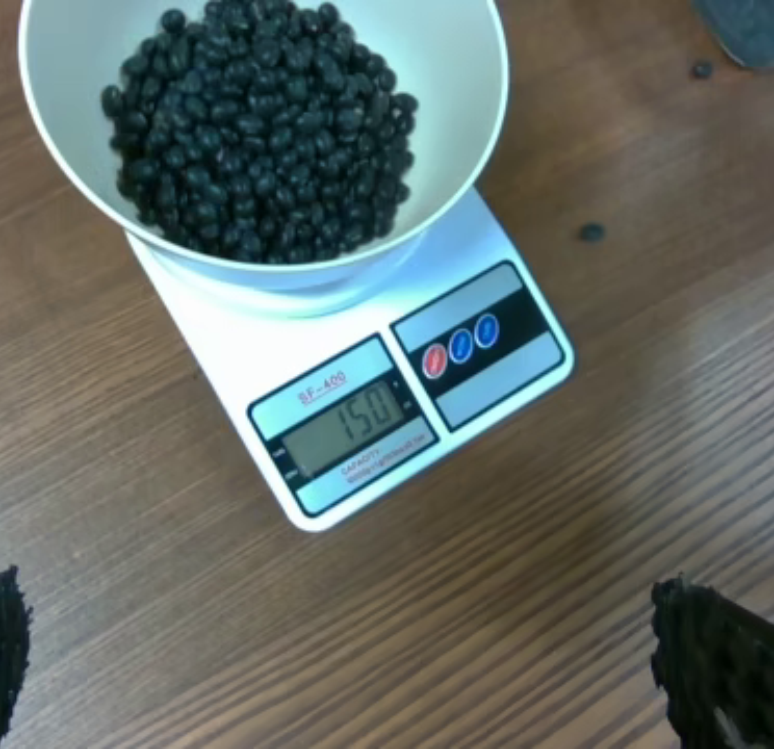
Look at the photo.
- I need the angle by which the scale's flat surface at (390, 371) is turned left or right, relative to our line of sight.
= Right by 13 degrees
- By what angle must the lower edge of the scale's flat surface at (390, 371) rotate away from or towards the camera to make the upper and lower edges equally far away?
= Turn it away from the camera by 7 degrees
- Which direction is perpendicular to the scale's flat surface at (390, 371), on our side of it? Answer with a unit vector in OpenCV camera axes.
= x=0.23, y=-0.11, z=-0.97
